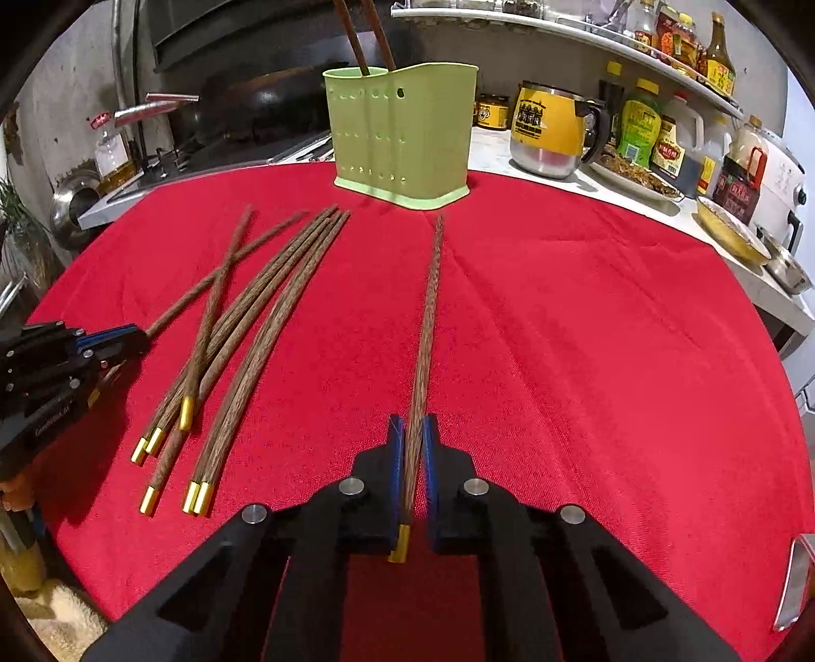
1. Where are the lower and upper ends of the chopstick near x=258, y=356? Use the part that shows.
x=196, y=514 and x=345, y=209
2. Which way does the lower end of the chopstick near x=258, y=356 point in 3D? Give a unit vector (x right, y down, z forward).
[-0.14, 0.73, -0.66]
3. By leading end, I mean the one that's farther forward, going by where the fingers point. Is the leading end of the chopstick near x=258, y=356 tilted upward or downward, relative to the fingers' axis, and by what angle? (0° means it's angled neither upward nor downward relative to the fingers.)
36 deg upward
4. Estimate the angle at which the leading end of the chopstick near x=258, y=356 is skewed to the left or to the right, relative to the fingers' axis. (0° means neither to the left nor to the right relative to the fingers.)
10 deg to the right
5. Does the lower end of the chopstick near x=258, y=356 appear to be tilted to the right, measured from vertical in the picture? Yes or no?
no
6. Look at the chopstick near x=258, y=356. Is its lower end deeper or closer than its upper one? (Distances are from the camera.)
closer
